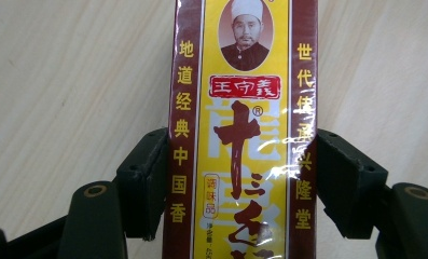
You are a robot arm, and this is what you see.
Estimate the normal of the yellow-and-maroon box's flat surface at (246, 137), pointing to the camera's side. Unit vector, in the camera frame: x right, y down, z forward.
[-0.05, -0.07, -1.00]
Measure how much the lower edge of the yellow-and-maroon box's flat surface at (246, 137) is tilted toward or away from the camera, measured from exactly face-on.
Toward by 2 deg
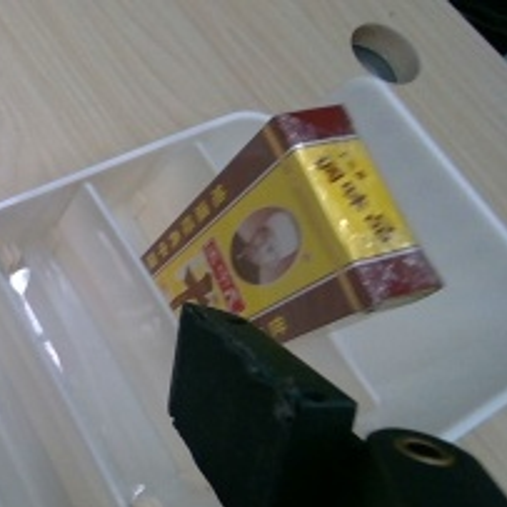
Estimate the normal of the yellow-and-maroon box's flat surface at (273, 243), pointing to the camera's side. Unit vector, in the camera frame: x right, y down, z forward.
[-0.76, 0.18, -0.63]
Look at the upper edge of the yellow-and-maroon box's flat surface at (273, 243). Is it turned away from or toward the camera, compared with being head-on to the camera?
Toward
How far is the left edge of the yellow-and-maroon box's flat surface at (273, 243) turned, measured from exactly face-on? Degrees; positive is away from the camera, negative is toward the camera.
48
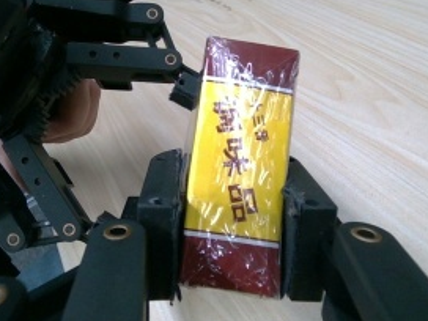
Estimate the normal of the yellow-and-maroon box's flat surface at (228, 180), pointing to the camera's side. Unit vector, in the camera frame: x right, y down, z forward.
[0.03, -0.16, -0.99]
